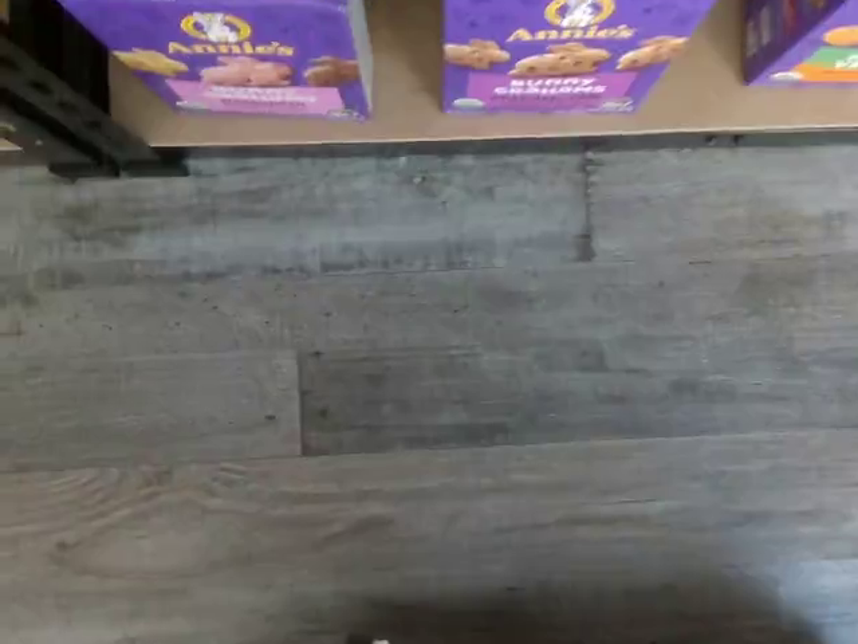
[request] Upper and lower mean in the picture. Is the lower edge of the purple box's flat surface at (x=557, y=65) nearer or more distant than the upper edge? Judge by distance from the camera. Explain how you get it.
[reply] Normal (right, down, forward): (0.01, 1.00, -0.06)
Result: More distant.
